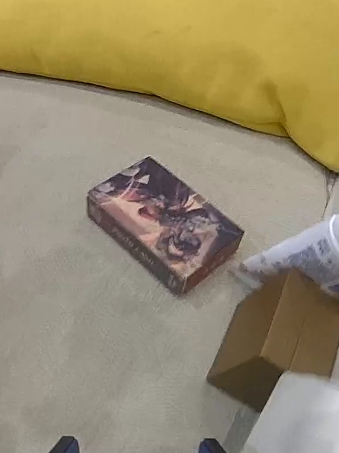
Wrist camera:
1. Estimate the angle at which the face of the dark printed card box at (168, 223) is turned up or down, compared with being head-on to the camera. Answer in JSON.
{"direction": "up", "degrees": 39}
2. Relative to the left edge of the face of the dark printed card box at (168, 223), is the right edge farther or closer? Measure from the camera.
Farther.
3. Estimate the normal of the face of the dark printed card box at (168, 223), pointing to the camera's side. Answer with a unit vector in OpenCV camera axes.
x=0.13, y=-0.62, z=-0.77
